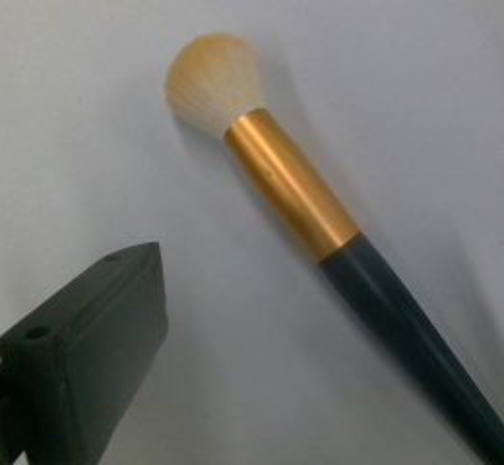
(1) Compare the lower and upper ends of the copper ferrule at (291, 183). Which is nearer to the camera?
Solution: Lower.
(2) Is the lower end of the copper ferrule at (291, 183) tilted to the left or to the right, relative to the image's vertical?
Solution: Right.
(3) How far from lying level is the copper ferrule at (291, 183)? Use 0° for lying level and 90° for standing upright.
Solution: 4°.
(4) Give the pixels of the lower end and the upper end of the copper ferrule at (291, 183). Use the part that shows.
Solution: (339, 247) and (240, 117)
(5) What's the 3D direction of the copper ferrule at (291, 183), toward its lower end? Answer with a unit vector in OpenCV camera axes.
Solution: [0.60, 0.80, -0.11]
